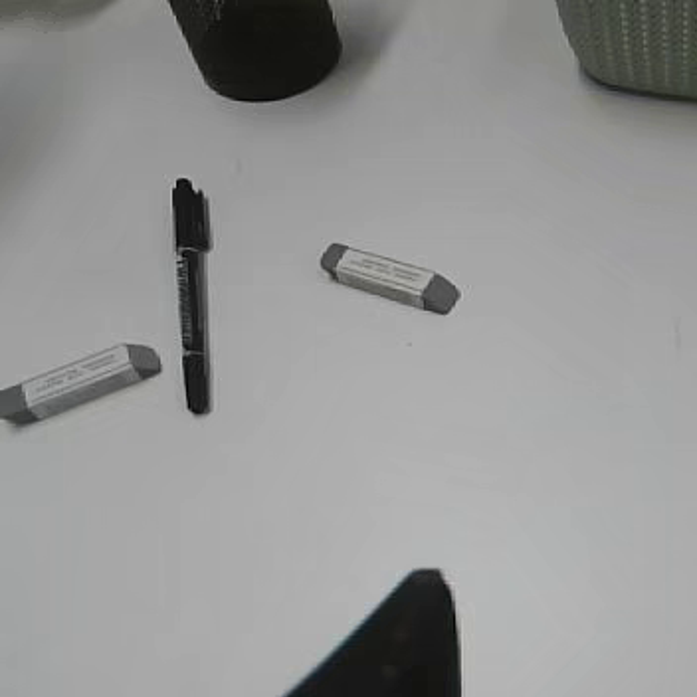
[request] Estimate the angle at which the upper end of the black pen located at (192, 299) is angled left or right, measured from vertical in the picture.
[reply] Left by 3 deg.
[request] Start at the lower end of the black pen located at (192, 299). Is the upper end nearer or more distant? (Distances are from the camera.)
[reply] More distant.
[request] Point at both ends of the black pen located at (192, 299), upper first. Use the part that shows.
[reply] (187, 179) and (198, 414)
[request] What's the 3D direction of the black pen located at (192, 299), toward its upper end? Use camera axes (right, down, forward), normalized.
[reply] [-0.10, -0.77, 0.63]
